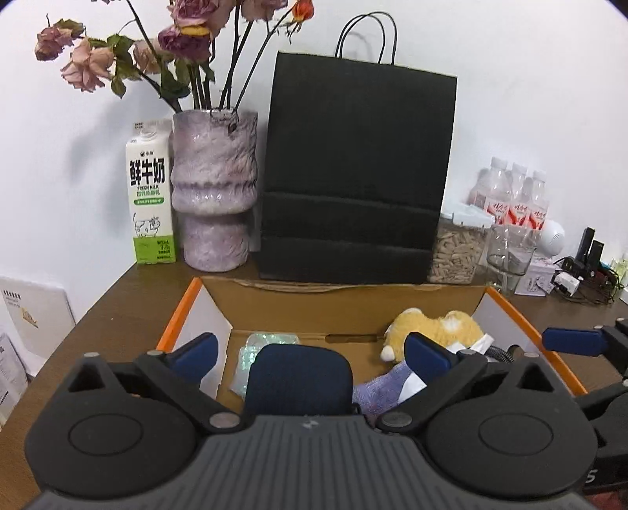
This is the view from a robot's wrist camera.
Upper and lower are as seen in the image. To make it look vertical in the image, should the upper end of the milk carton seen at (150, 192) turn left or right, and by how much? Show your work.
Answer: Ends: upper (148, 120); lower (158, 264)
Result: turn it right by 4 degrees
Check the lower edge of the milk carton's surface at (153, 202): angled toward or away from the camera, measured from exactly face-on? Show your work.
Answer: Normal (right, down, forward): [0.28, 0.39, -0.88]
Result: away
